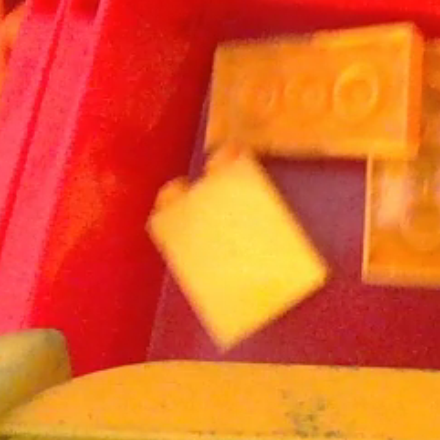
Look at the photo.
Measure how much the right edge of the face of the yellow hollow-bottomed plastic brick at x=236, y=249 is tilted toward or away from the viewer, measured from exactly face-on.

11° toward

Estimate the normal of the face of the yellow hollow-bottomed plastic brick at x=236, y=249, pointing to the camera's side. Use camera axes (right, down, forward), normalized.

[-0.21, -0.03, -0.98]

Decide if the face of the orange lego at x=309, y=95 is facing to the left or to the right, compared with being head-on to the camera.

left

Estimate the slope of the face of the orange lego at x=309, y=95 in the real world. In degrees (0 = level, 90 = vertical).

22°

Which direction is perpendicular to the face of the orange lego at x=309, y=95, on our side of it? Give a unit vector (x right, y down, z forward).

[-0.57, 0.02, -0.82]

